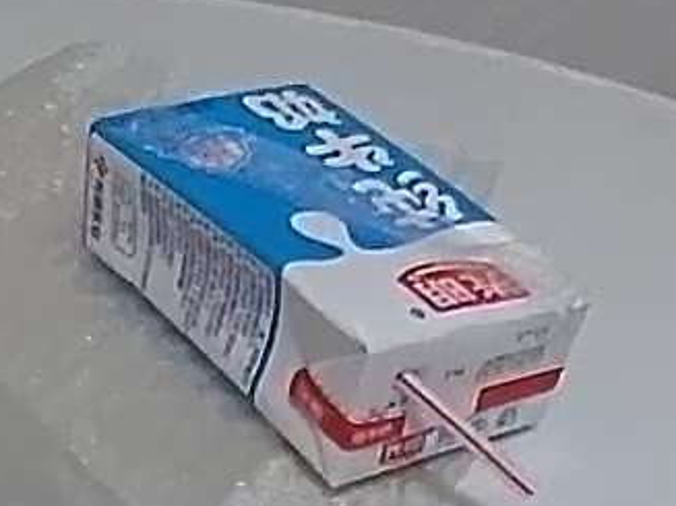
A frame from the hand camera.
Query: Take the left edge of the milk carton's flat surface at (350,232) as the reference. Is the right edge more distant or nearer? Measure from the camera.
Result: more distant
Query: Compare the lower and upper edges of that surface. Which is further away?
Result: the upper edge
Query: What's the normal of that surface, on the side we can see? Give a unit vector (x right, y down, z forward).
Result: x=0.18, y=-0.82, z=-0.55
